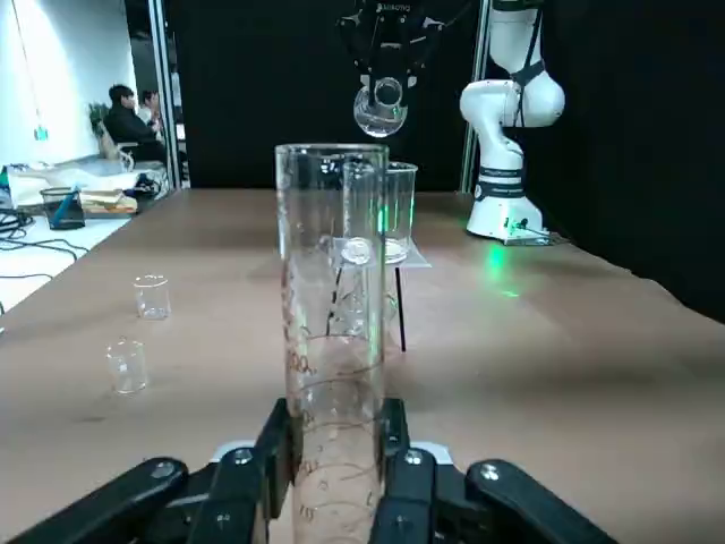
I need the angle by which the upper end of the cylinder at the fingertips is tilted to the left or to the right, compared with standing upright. Left by 2°
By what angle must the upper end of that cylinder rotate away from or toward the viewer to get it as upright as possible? Turn it toward the viewer by 8°
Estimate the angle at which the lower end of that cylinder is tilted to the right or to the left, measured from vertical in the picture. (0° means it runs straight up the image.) Right by 1°
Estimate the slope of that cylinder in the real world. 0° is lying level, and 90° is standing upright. 82°
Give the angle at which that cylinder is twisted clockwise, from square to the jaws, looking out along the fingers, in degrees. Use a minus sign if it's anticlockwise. 0
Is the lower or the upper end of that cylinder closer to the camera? Upper
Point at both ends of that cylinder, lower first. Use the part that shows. (x=336, y=543) and (x=328, y=145)
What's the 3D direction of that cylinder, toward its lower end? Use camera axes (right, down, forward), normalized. [0.00, 0.97, 0.22]
